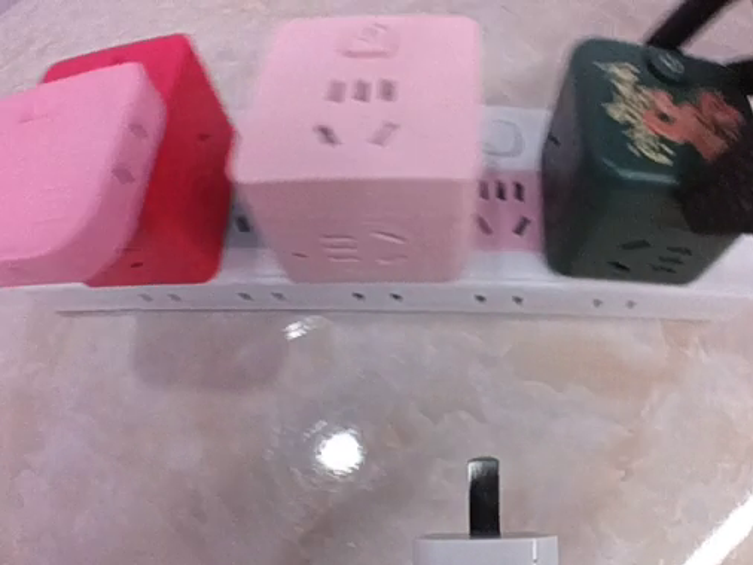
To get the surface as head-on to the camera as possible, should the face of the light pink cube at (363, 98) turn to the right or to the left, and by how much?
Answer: Turn it 9° to the right.
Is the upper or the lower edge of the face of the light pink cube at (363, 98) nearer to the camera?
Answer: The lower edge.
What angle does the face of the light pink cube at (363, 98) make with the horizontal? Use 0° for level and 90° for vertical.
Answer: 2°.
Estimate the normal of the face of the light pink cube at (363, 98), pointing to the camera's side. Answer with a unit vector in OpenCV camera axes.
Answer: (-0.11, -0.36, -0.93)
